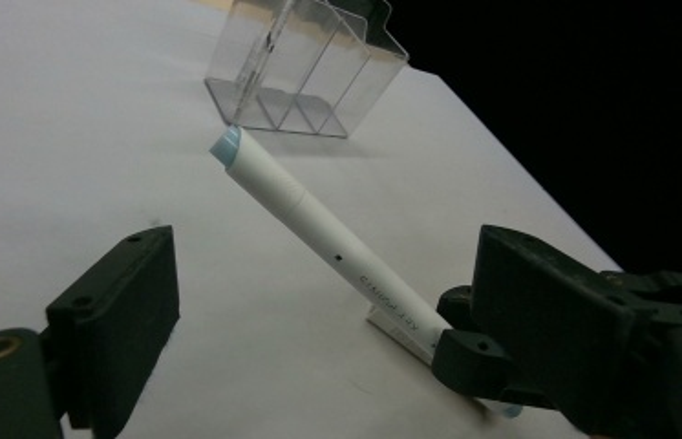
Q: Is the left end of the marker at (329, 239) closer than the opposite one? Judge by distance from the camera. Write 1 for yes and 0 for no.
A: 1
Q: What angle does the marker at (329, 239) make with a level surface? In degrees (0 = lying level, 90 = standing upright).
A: 13 deg
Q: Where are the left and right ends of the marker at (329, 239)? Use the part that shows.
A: (217, 140) and (448, 345)
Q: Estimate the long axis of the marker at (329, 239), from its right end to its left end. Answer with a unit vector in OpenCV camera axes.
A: (-0.69, -0.64, -0.34)
